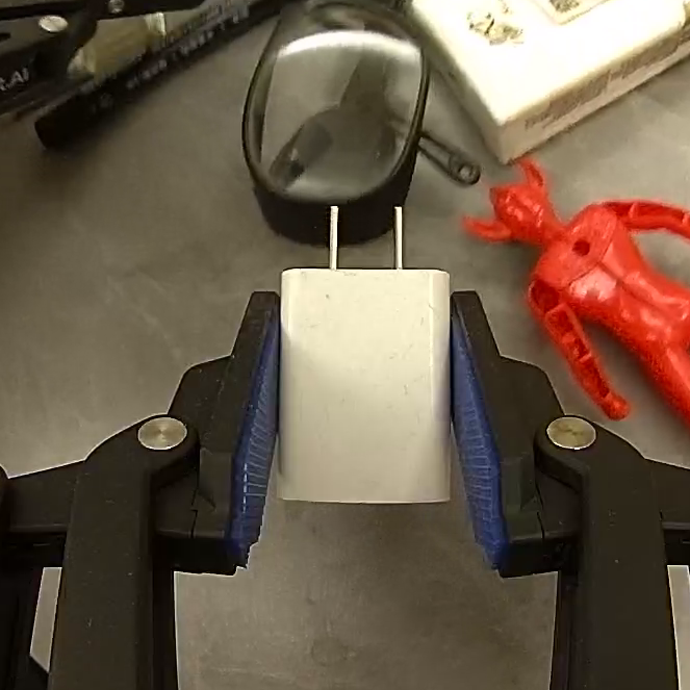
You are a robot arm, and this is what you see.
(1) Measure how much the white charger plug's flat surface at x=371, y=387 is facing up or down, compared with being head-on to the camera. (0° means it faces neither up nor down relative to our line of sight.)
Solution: 1° up
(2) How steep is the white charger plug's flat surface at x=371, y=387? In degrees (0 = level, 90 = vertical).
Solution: 15°
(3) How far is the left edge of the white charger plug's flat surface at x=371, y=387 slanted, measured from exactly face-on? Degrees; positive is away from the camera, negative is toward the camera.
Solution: 2
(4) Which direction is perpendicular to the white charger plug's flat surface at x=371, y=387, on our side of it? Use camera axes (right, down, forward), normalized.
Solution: x=-0.08, y=-0.09, z=-0.99
